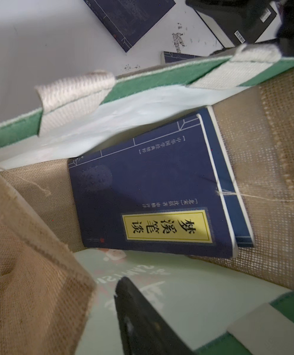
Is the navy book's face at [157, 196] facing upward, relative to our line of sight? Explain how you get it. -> Normal (right, down, forward): [-0.40, 0.12, -0.91]
Result: No.
